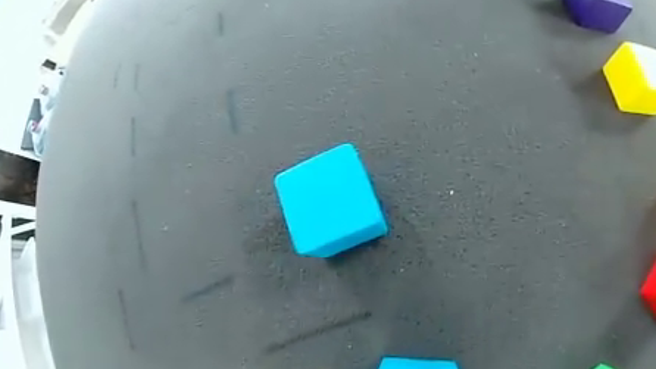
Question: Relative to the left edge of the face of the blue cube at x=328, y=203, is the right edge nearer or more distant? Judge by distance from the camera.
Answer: nearer

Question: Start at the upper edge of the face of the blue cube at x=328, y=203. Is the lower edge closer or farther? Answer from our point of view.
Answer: closer

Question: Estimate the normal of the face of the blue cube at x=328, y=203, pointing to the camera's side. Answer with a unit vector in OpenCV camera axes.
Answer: x=-0.27, y=-0.27, z=-0.92

